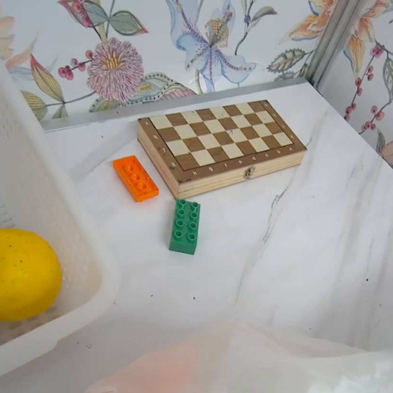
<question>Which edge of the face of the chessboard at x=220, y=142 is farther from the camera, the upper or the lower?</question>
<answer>the upper edge</answer>
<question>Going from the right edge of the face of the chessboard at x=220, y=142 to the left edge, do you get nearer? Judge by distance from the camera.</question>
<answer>yes</answer>
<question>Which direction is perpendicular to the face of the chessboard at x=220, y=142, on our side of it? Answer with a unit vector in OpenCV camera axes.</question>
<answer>x=0.20, y=-0.67, z=-0.71</answer>
